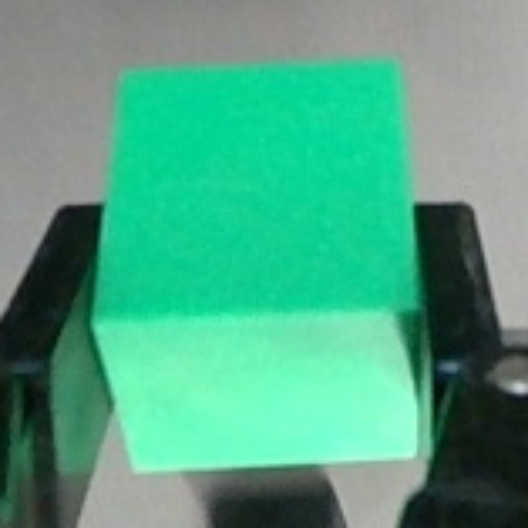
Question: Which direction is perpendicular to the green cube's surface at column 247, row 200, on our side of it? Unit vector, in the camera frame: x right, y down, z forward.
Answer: [-0.10, -0.54, -0.83]

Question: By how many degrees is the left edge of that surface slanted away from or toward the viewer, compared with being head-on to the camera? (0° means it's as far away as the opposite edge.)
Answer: Away from the viewer by 7°.

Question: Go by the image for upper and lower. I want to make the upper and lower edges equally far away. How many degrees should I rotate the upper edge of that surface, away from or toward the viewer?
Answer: Turn it toward the viewer by 36°.

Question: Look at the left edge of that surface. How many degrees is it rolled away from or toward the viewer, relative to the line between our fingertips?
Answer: Away from the viewer by 2°.

